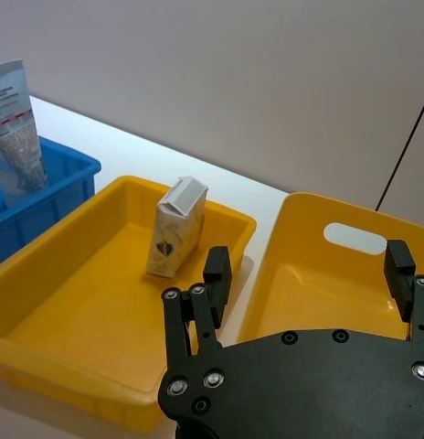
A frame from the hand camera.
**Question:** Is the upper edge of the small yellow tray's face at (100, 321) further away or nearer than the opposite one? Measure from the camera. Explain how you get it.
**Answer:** Normal (right, down, forward): (0.12, -0.78, -0.61)
Result: further away

